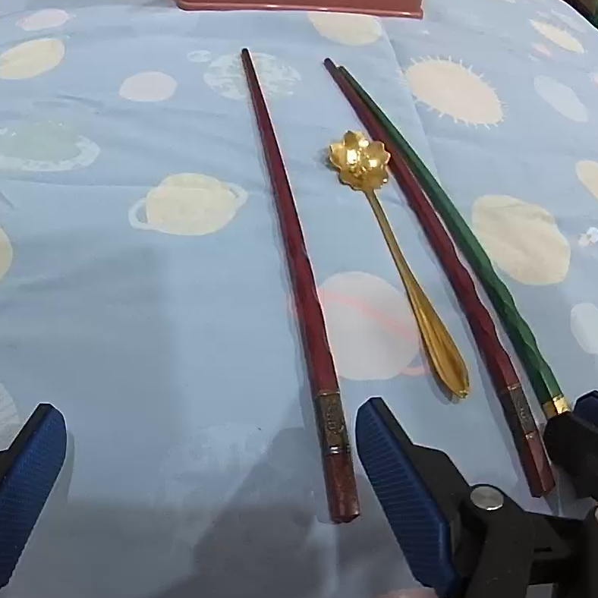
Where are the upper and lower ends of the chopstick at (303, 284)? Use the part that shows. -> (242, 49) and (347, 521)
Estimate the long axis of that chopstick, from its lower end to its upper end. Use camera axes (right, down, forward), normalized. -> x=-0.18, y=-0.85, z=0.49
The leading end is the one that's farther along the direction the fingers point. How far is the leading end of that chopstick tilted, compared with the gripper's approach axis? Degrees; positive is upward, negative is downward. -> 41
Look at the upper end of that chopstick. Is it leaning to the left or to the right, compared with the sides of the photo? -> left
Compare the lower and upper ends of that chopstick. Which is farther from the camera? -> upper
